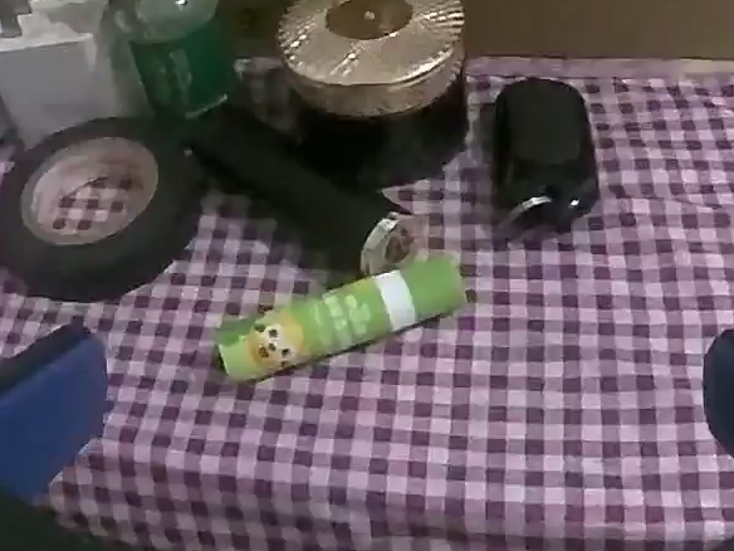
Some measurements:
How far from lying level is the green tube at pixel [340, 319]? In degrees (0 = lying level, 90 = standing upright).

2 deg

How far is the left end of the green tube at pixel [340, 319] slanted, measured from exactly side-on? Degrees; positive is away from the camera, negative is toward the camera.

-2

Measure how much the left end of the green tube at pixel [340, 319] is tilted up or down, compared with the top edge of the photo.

20 deg down

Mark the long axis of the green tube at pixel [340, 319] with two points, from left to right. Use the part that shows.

[220, 361] and [460, 275]

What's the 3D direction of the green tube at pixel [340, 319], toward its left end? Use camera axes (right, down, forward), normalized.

(-0.94, 0.34, -0.08)

